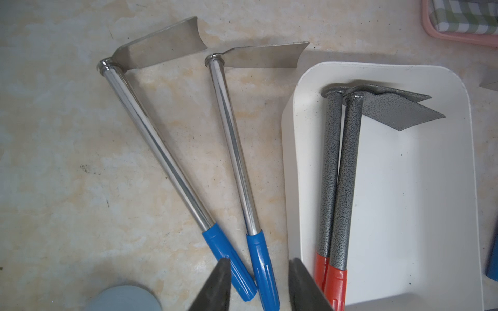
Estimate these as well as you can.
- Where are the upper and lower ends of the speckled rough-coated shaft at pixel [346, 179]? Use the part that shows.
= [356, 93] and [337, 268]
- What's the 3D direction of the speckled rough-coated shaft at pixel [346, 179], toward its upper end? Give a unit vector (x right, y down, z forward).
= (0.16, -0.98, 0.10)
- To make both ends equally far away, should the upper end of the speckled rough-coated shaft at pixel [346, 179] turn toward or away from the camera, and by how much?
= turn it toward the camera by 4°
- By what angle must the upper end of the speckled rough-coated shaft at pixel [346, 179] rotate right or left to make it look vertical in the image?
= turn it left by 6°
